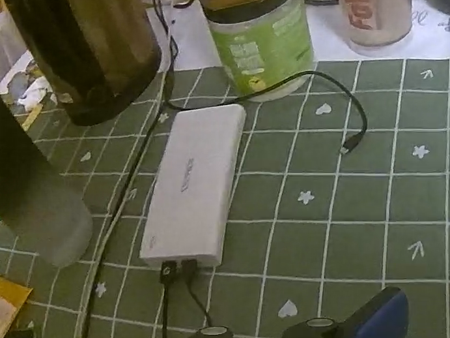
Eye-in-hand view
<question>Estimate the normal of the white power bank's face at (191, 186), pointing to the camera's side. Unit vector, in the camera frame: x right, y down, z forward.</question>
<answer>(-0.35, -0.59, -0.73)</answer>
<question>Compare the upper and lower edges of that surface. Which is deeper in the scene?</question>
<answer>The upper edge</answer>
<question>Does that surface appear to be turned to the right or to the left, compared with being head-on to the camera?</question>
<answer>To the left</answer>
